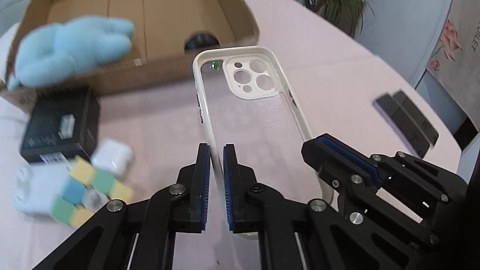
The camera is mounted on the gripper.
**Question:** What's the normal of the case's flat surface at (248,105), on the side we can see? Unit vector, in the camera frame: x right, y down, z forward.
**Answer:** [0.19, -0.24, -0.95]

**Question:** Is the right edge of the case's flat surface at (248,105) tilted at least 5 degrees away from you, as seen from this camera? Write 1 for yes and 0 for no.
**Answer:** 1

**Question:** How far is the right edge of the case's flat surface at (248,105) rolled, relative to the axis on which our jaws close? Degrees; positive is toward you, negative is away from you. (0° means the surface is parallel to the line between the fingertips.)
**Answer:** -4

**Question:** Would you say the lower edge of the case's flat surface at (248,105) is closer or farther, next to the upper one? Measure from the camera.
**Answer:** closer

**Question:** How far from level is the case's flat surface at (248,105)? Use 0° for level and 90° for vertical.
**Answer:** 22 degrees

